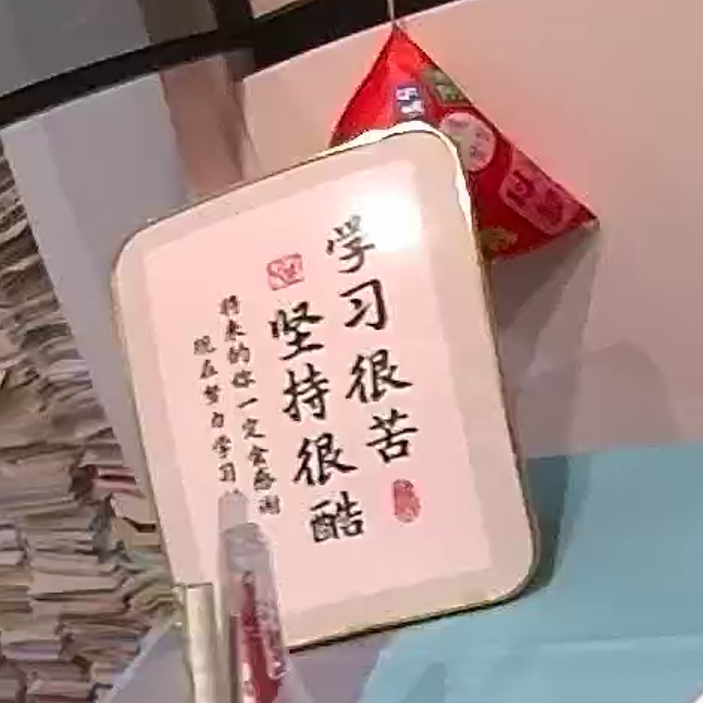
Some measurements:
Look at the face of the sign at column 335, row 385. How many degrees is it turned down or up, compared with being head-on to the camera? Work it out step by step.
Normal (right, down, forward): x=-0.32, y=-0.11, z=-0.94
Result: 4° up
